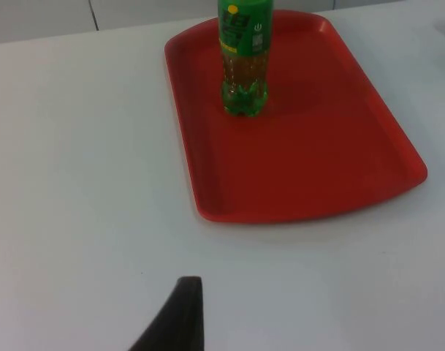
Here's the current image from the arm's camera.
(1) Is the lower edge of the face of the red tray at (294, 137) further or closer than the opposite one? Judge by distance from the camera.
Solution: Closer.
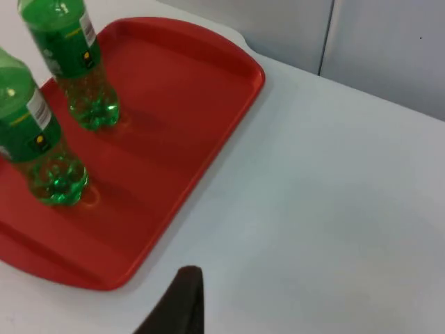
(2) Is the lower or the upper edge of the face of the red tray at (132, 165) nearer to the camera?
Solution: The lower edge.
